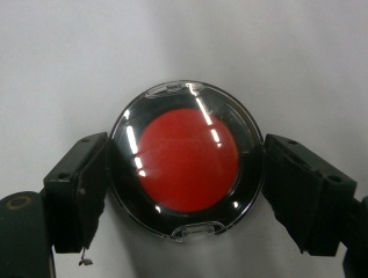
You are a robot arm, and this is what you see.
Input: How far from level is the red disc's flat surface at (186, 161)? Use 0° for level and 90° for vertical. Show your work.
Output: Normal (right, down, forward): x=0.08, y=-0.07, z=-0.99
Up: x=0.09, y=-0.07, z=-0.99
Result: 0 degrees
